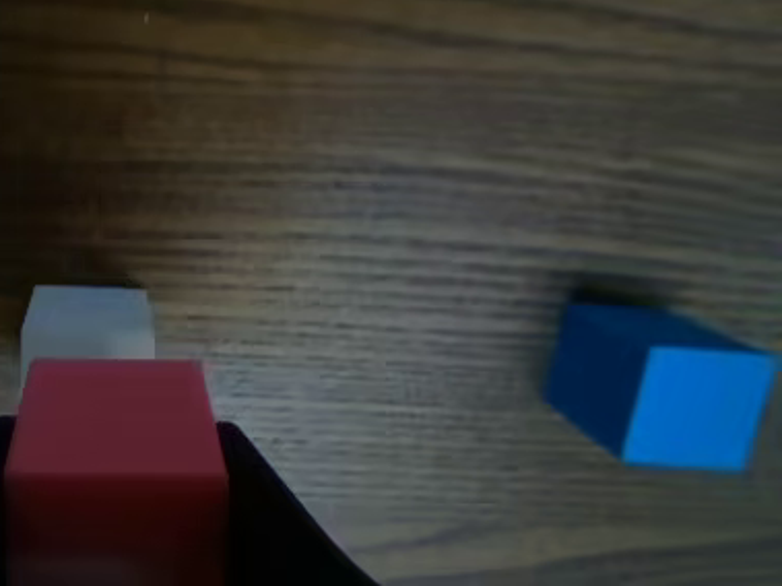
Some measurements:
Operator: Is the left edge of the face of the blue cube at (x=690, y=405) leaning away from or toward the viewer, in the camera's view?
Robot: toward
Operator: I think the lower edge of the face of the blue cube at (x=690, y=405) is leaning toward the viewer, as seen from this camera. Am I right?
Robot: no
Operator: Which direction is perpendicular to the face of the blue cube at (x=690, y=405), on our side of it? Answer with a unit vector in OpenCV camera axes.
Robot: [0.35, 0.29, -0.89]
